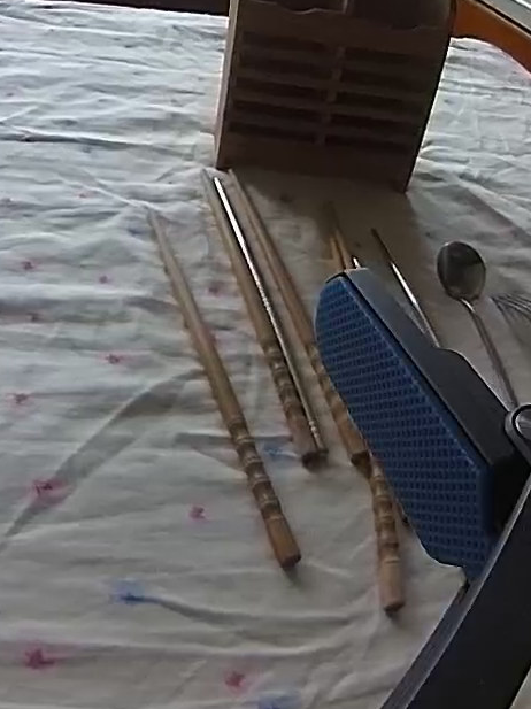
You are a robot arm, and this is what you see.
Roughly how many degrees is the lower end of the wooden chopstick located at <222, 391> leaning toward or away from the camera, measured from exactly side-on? toward by 42°
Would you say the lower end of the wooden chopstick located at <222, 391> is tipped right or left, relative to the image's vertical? right
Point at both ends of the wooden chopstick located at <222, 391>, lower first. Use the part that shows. <291, 568> and <148, 212>
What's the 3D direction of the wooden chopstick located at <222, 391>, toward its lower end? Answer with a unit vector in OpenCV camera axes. x=0.35, y=0.69, z=-0.63
